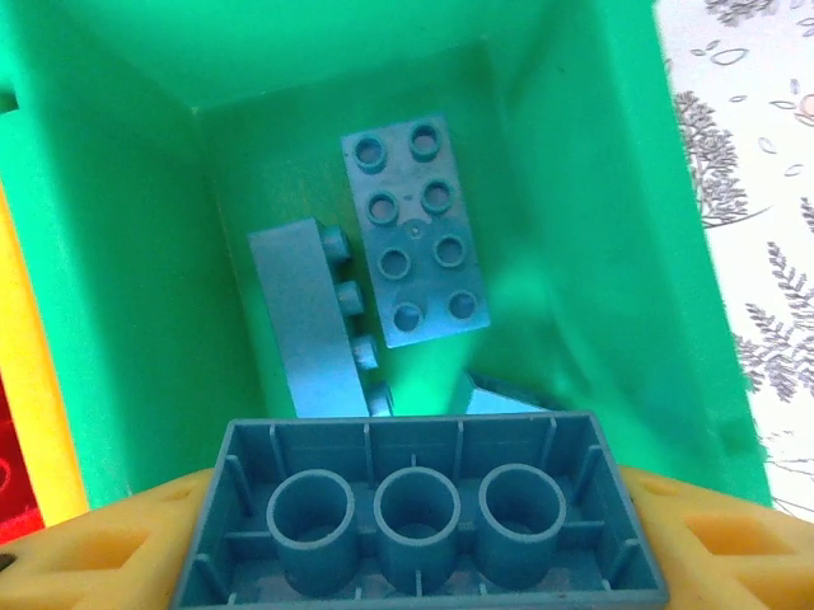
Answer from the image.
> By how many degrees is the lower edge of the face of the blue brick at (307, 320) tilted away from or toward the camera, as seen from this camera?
away from the camera by 2°
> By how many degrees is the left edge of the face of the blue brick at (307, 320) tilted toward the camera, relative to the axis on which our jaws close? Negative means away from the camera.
2
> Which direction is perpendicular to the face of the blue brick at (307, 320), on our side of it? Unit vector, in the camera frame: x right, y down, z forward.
[0.03, 0.01, -1.00]
